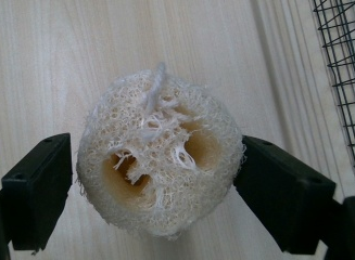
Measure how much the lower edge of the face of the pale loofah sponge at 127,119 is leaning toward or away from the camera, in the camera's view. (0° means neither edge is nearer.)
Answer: 6 degrees away
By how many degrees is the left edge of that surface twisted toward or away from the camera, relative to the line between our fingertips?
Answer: 1 degree away
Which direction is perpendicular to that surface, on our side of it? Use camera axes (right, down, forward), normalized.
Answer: x=0.18, y=0.14, z=-0.97
